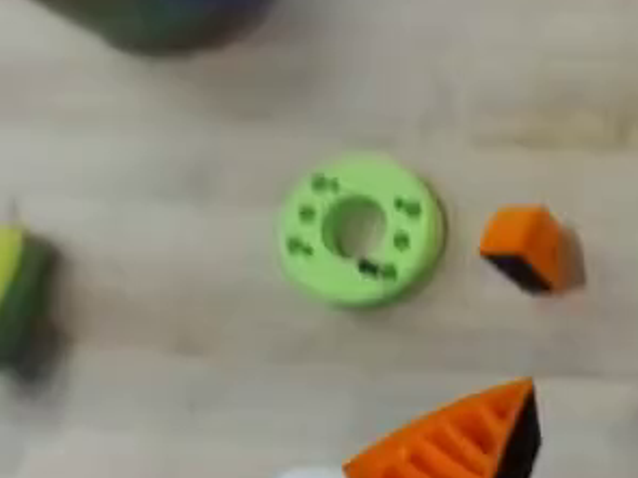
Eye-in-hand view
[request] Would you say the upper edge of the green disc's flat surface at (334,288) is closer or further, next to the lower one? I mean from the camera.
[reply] Further
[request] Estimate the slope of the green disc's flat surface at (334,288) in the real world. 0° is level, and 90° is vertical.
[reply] 1°
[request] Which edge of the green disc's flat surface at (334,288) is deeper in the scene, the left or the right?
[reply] Left
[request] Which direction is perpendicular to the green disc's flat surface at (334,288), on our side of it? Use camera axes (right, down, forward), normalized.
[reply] [-0.47, -0.30, -0.83]
